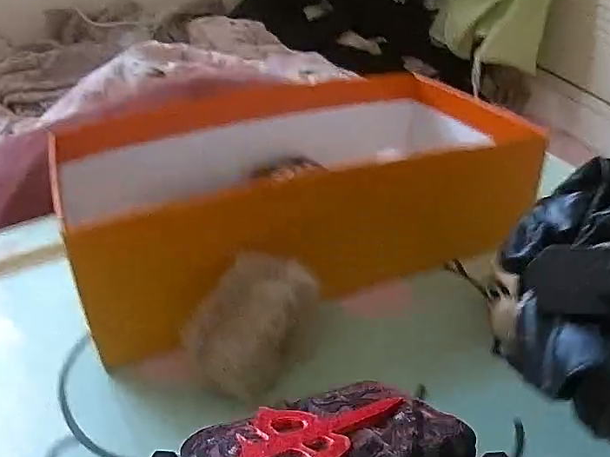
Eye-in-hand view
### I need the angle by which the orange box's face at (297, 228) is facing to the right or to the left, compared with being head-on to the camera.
29° right

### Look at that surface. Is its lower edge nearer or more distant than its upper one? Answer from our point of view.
more distant

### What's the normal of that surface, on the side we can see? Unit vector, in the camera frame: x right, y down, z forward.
(0.43, 0.47, -0.77)

